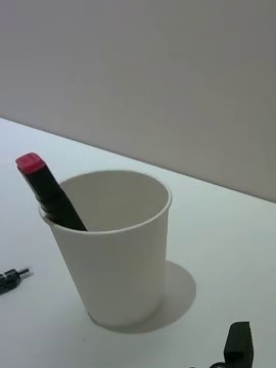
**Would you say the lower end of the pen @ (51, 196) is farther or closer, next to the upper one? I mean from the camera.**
Farther

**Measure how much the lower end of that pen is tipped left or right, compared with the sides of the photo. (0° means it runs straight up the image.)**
Right by 33 degrees

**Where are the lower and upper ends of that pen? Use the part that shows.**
(76, 234) and (24, 154)

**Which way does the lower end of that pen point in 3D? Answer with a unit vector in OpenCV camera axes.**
(0.30, 0.76, 0.57)

